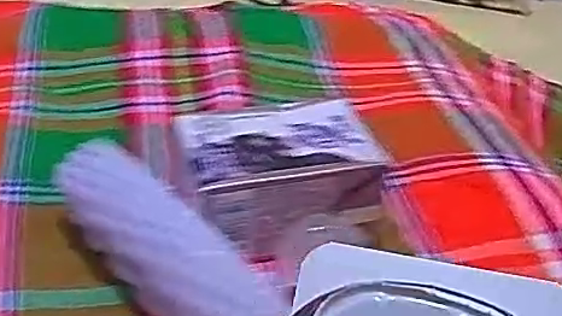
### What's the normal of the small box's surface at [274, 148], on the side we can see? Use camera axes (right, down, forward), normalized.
x=0.07, y=-0.84, z=-0.53

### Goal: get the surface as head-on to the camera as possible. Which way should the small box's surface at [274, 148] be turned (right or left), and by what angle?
turn it 8 degrees left

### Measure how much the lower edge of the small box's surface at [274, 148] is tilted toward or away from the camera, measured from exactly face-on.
58 degrees toward

